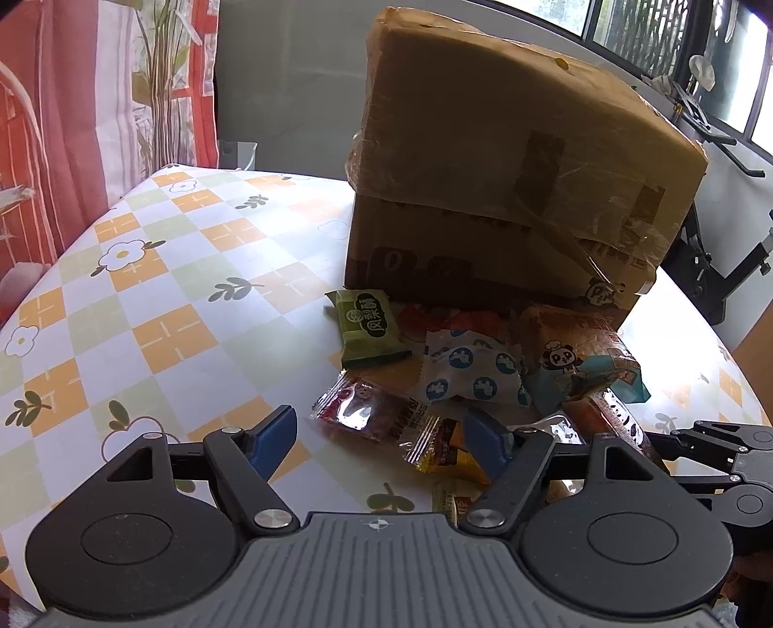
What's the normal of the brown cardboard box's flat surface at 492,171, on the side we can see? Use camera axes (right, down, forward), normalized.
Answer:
x=-0.02, y=0.67, z=-0.74
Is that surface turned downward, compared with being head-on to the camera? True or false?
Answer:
True
